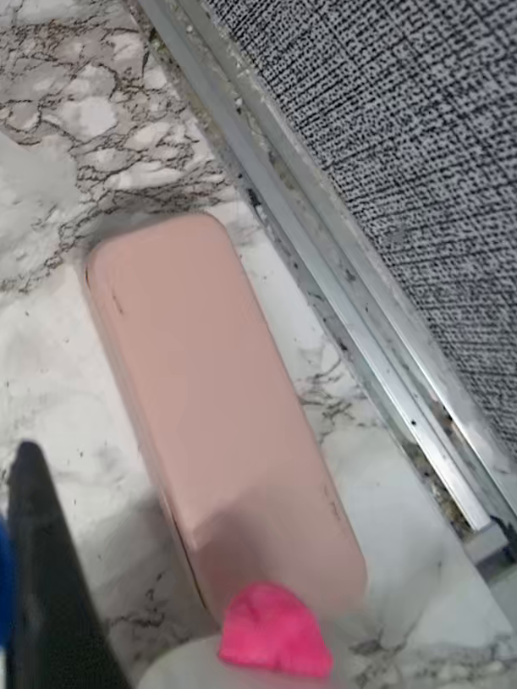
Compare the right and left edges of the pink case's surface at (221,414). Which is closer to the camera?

Left.

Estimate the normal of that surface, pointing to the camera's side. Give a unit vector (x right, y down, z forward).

(0.41, 0.00, -0.91)

